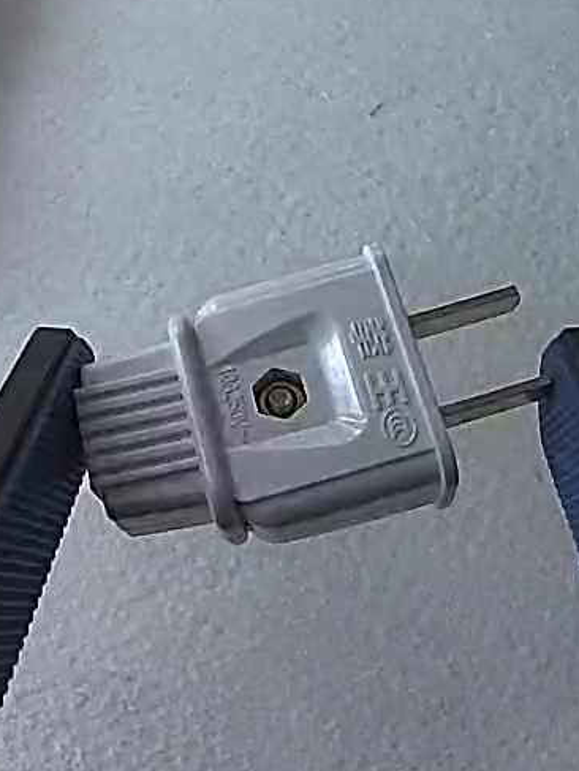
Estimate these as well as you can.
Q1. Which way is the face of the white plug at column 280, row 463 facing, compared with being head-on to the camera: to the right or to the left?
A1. to the left

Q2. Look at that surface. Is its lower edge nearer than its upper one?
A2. yes

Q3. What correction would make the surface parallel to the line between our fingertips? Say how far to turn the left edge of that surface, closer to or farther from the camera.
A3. turn it closer to the camera by 7 deg

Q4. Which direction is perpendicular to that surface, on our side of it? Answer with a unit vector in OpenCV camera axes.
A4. (-0.15, -0.28, -0.95)

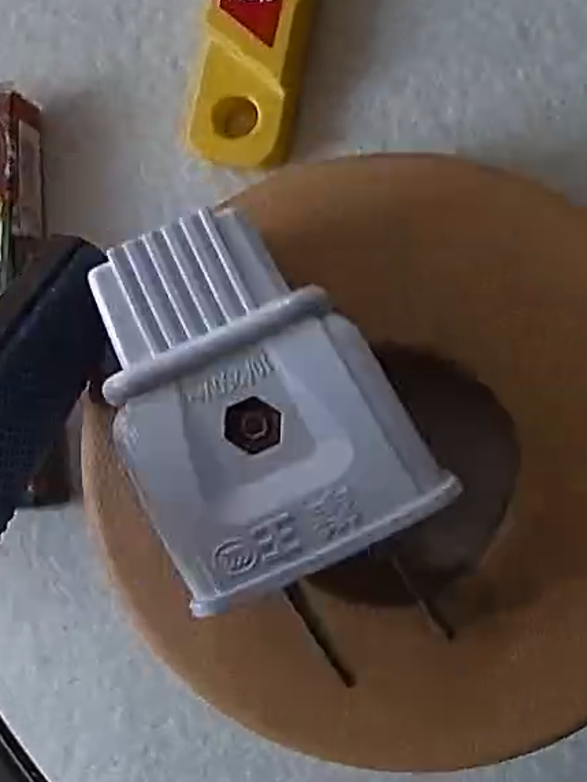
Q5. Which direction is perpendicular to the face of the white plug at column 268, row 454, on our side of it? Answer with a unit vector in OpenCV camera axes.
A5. (-0.24, 0.00, -0.97)

